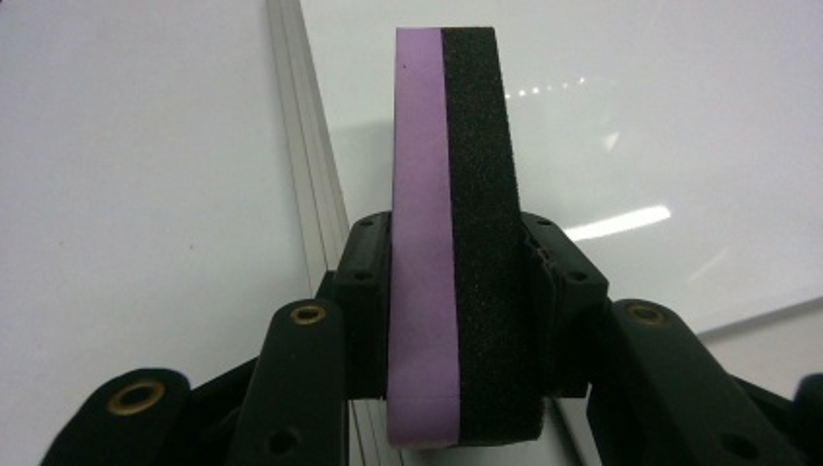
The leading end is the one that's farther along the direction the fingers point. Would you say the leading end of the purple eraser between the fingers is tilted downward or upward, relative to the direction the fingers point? Up
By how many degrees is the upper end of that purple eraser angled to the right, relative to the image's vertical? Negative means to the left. -1
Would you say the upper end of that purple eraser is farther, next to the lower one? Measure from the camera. Yes
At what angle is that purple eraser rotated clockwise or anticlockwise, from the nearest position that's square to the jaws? 0°
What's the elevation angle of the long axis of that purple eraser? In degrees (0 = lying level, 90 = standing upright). 4°
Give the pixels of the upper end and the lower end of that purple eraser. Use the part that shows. 421,29 and 425,447
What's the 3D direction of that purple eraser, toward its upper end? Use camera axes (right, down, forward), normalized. x=0.00, y=-0.92, z=0.39
